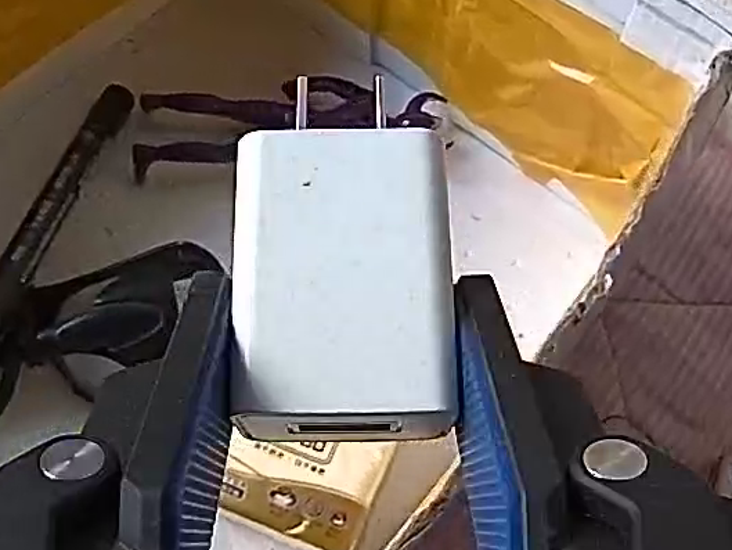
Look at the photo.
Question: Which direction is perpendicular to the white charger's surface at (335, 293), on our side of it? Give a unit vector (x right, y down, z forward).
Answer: x=0.00, y=-0.27, z=-0.96

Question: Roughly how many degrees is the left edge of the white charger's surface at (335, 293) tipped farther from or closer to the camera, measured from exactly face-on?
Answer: 2° farther from the camera.

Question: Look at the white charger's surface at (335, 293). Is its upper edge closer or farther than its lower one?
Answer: Farther.

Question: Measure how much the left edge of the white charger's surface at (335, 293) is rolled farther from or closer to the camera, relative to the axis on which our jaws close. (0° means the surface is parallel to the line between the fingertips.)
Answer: 2° farther from the camera.

